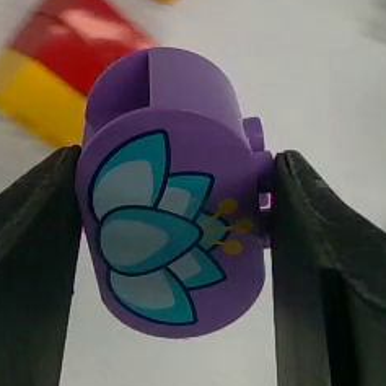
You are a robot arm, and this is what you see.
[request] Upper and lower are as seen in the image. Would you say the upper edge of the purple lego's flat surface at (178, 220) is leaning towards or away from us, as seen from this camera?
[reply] Towards.
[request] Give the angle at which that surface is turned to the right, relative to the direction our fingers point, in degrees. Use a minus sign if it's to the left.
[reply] 7
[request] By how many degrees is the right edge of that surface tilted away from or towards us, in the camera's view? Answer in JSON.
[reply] {"direction": "away", "degrees": 6}
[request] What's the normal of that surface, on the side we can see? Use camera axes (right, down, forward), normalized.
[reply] [0.10, 0.54, -0.83]
